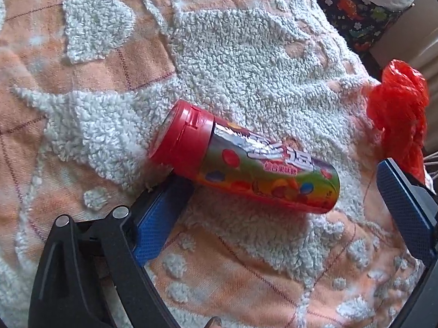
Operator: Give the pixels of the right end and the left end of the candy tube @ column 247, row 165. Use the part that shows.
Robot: column 339, row 195 and column 159, row 127
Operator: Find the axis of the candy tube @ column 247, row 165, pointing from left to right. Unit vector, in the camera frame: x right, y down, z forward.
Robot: (0.89, 0.33, 0.30)
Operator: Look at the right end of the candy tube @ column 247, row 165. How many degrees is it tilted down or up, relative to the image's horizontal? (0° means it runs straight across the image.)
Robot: 21° down
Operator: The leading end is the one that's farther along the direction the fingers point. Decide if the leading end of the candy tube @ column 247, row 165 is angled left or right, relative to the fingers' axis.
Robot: right
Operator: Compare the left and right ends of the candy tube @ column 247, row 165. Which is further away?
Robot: right
